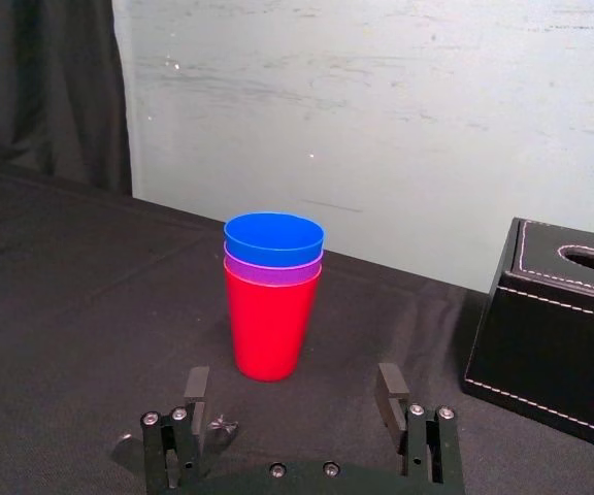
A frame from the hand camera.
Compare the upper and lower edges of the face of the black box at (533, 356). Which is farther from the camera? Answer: The lower edge
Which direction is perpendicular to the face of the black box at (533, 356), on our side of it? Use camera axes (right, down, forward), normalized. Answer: x=-0.46, y=0.34, z=-0.82
